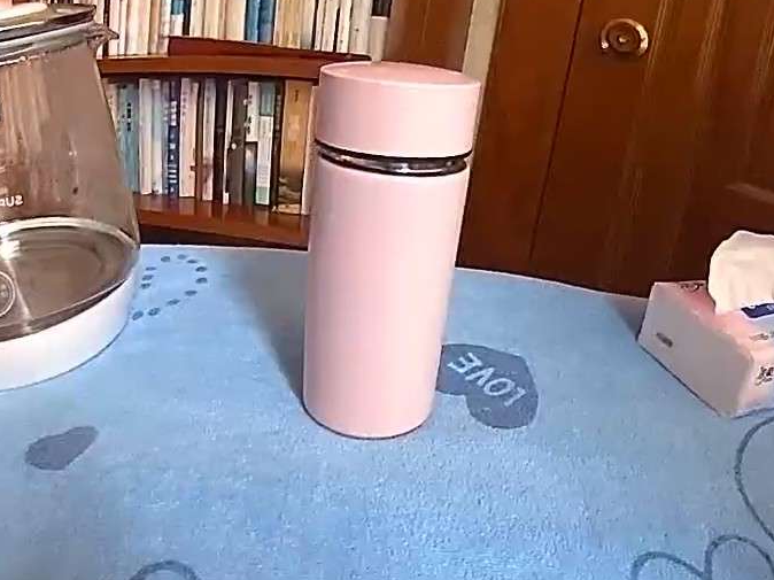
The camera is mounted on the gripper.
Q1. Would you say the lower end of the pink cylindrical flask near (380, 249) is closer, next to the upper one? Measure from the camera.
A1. No

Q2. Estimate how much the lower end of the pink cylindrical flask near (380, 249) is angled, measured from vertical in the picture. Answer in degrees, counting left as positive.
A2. 6

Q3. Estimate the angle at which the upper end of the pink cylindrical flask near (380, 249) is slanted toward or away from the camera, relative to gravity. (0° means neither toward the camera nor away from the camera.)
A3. 0°

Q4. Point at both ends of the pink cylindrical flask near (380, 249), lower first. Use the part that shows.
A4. (364, 439) and (401, 61)

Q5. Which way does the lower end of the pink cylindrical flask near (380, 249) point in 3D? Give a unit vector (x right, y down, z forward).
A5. (-0.09, 0.90, 0.42)

